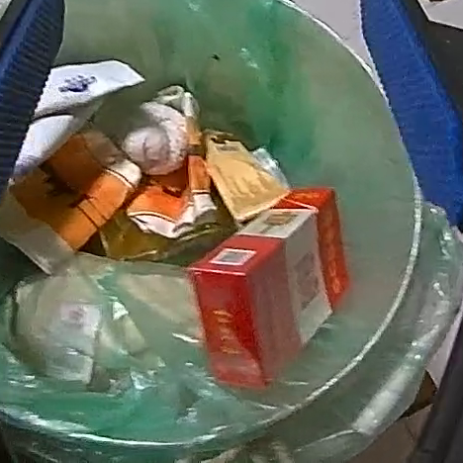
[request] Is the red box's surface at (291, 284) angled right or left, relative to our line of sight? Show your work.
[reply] Normal (right, down, forward): x=0.86, y=0.05, z=-0.50
Result: right
